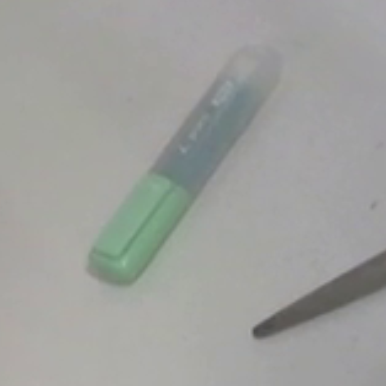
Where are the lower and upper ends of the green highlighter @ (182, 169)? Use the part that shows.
(102, 280) and (270, 48)
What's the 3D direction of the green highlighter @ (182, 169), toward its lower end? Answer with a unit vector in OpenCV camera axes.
x=-0.51, y=0.76, z=-0.41
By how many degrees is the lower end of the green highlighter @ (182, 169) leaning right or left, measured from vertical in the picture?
left by 36°
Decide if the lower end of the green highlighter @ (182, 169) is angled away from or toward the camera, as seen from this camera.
toward the camera
